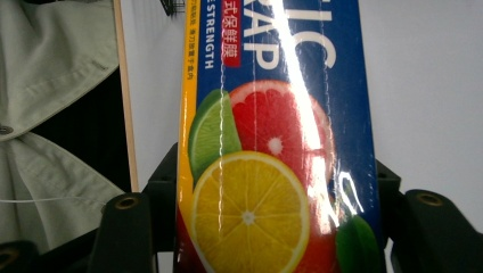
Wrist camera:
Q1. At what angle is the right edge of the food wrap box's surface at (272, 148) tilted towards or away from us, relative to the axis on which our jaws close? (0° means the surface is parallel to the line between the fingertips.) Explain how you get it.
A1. Normal (right, down, forward): (-0.02, -0.21, -0.98)
Line between the fingertips: (1.00, 0.01, 0.01)
Result: 2 deg towards.

